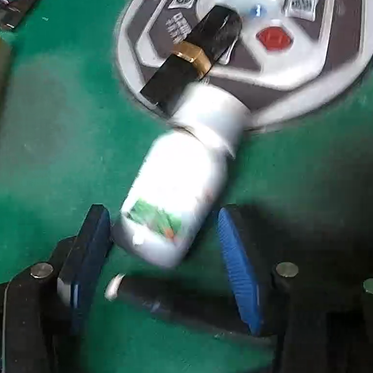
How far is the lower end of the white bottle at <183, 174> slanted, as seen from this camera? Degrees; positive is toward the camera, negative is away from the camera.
11

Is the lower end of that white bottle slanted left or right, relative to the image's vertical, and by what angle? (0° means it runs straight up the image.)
Left by 26°

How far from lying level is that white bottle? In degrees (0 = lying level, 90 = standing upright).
3°

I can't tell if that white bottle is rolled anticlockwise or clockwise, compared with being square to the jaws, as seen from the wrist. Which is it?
Clockwise

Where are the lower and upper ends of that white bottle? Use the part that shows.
<141, 258> and <223, 89>

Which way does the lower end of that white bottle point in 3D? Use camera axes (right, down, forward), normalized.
(-0.43, 0.89, -0.14)

